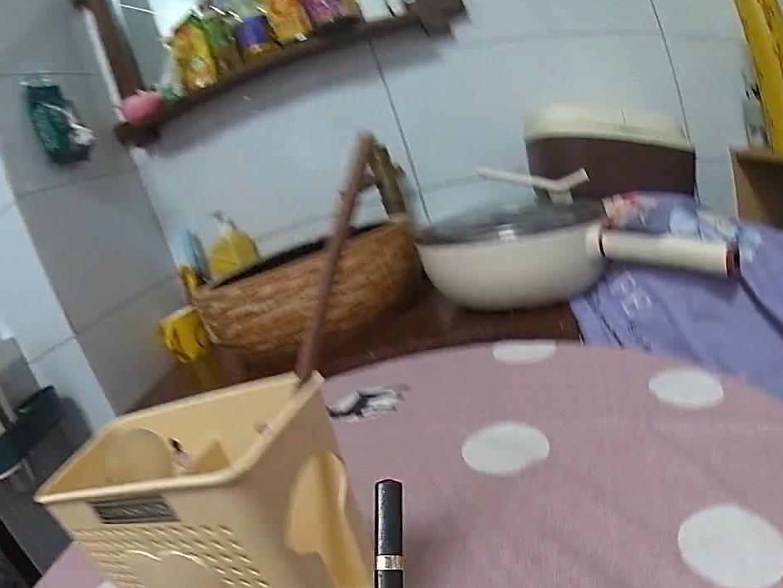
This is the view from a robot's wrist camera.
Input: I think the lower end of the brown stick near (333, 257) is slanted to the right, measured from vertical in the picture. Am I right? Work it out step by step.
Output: Ends: lower (302, 385); upper (369, 132)
Result: Nope
